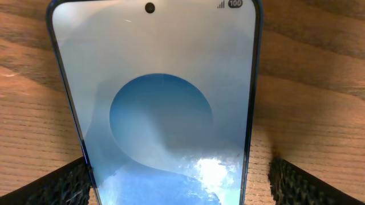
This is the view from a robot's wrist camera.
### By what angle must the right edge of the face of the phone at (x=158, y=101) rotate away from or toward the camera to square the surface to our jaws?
0°

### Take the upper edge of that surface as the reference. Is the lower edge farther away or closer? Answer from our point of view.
farther away

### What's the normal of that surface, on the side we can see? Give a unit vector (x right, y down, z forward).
(-0.02, 0.35, -0.94)

